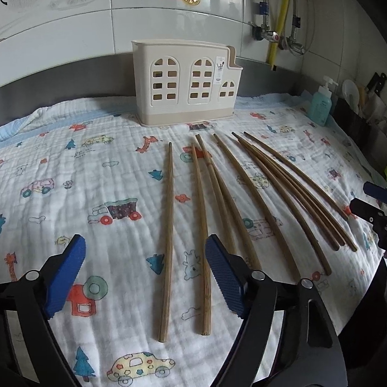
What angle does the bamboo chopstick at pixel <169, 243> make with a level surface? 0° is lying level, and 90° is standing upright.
0 deg.
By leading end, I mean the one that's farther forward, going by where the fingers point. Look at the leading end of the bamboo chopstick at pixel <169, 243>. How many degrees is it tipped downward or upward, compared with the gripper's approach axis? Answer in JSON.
{"direction": "up", "degrees": 33}
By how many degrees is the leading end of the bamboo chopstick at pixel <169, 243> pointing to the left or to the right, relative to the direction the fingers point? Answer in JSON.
{"direction": "right", "degrees": 6}
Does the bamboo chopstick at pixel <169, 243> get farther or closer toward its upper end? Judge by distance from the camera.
Farther.
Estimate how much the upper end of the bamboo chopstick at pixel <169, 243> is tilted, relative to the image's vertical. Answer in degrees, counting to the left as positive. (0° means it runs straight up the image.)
-2
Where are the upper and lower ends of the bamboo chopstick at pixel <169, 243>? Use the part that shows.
<169, 142> and <163, 342>
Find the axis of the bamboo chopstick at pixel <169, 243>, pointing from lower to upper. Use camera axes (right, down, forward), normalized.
x=-0.08, y=-0.76, z=0.65
